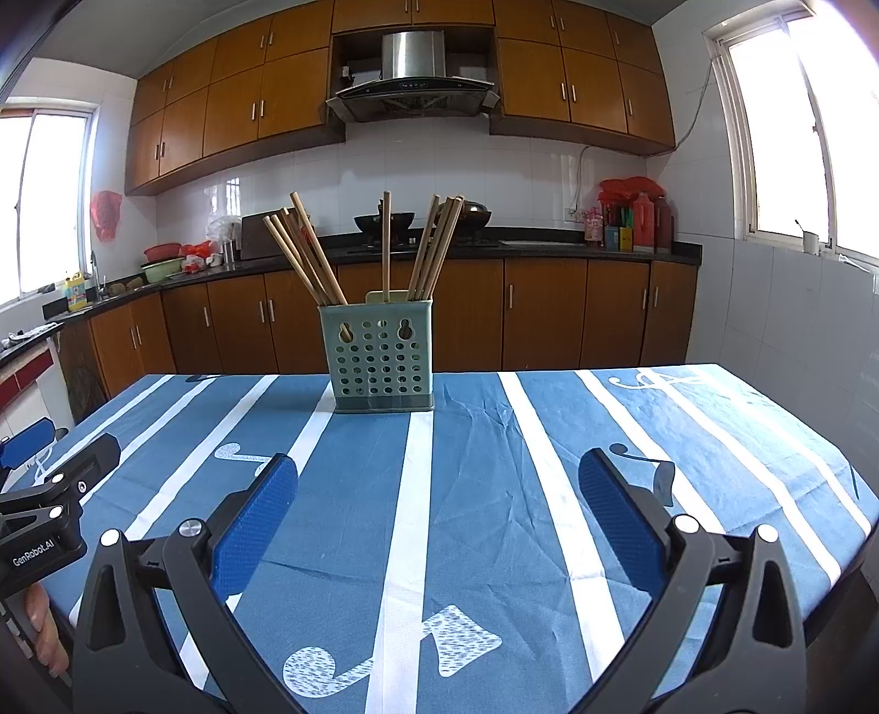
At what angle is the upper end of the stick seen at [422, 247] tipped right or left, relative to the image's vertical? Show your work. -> Ends: upper [437, 194]; lower [408, 300]
Result: right by 15 deg
